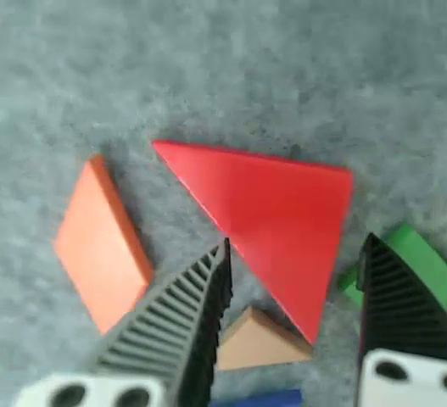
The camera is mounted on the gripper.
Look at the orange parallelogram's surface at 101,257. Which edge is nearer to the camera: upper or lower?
upper
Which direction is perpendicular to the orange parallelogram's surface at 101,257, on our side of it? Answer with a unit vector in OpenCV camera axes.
x=-0.05, y=0.29, z=-0.95
